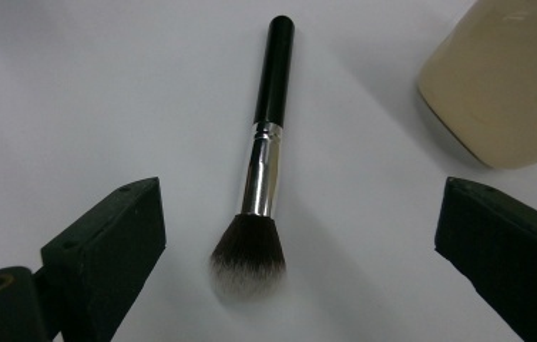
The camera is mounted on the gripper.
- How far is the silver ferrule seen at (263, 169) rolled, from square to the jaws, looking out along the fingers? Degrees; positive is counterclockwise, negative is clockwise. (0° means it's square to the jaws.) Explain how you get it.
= Ends: upper (267, 122); lower (258, 215)
Axis, lower to upper (right, down, forward): x=0.09, y=-0.92, z=0.38
Fingers: x=0.01, y=-0.31, z=0.95
Result: -6
